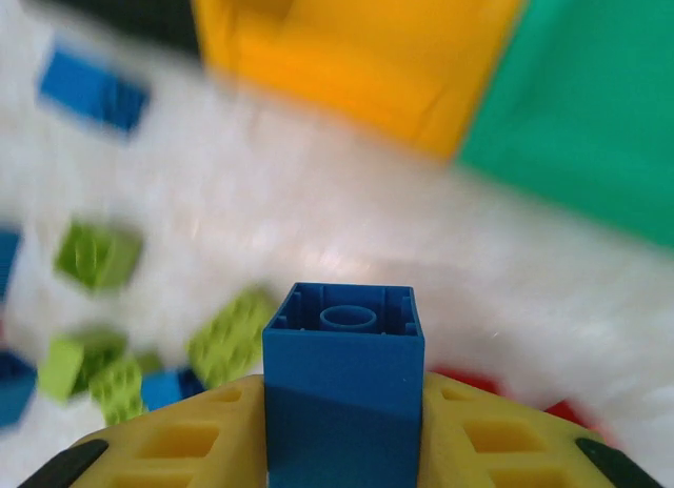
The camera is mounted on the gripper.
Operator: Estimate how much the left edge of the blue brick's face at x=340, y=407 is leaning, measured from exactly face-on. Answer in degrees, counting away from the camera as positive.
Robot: 6
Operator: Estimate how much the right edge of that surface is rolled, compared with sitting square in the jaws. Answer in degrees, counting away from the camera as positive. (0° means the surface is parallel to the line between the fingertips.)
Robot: -6
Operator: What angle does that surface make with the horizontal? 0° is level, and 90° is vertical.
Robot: 12°.
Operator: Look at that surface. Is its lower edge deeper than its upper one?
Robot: Yes.
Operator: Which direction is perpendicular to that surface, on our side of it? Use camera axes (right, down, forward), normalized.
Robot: [-0.11, 0.16, -0.98]
